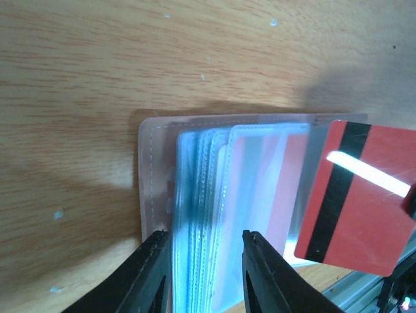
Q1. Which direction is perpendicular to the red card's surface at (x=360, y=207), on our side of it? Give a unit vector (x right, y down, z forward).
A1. (-0.11, 0.31, -0.95)

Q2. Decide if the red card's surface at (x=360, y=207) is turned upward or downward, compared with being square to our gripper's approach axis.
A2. up

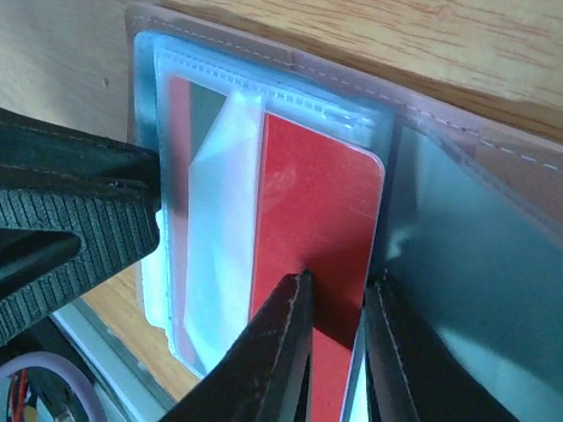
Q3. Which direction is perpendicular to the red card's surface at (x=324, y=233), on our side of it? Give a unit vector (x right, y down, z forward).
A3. (-0.62, 0.38, -0.69)

